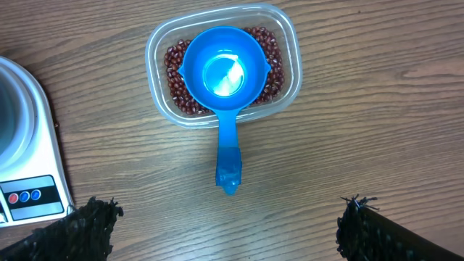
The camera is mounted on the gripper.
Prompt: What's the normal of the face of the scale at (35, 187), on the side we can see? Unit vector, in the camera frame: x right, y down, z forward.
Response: (0.06, 0.20, -0.98)

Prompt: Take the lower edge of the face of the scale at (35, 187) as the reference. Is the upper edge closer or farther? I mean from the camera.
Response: Closer.

